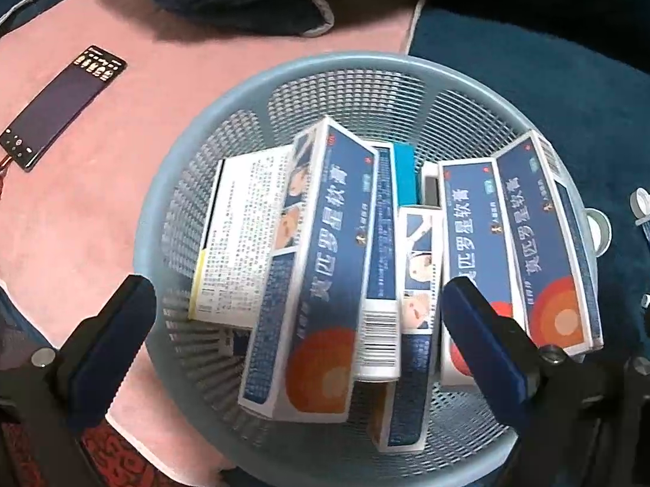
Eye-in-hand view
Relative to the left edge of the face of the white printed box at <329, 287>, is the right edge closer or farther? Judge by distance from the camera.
Farther
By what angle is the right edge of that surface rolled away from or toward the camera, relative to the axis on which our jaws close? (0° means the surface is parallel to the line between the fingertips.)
34° away from the camera
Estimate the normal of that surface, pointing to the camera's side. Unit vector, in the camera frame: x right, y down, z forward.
[0.63, -0.17, -0.76]
